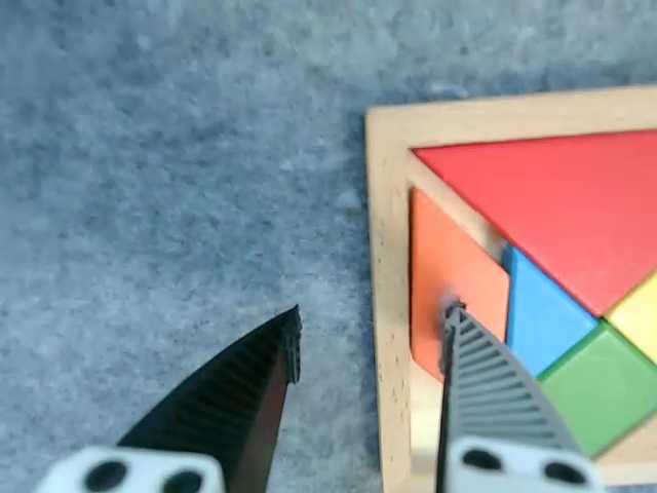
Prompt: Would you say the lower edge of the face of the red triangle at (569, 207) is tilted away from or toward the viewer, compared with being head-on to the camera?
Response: Away

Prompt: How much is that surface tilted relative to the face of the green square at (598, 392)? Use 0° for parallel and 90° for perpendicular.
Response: 2 degrees

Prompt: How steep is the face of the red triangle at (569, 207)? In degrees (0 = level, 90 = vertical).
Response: 2 degrees

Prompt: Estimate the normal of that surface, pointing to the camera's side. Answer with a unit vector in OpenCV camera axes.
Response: x=0.00, y=0.34, z=-0.94

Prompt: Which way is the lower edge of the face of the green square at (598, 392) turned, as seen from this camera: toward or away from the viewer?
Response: Away

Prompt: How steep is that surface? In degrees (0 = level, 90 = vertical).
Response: 2 degrees

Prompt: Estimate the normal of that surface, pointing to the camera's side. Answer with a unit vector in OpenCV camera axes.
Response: x=0.01, y=0.38, z=-0.93

